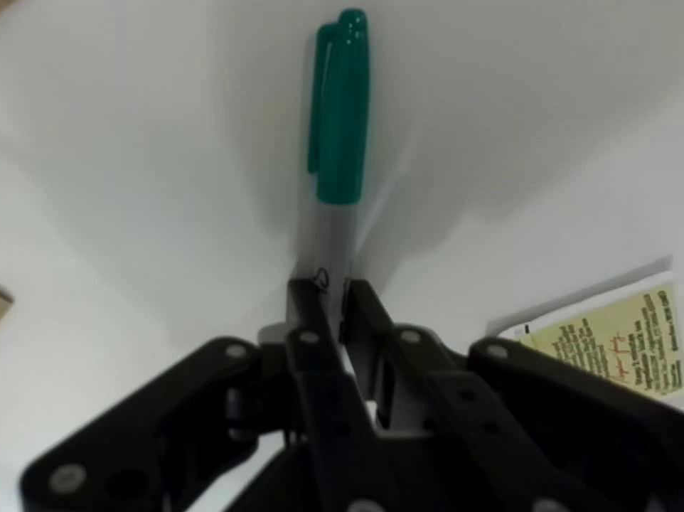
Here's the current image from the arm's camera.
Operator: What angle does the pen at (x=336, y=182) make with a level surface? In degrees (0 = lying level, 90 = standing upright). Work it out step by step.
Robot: Ends: lower (x=331, y=339); upper (x=343, y=9)
Axis, upper to lower (right, down, forward): (-0.04, 0.92, 0.40)
Up: (0.26, 0.37, -0.89)
Result: 1°
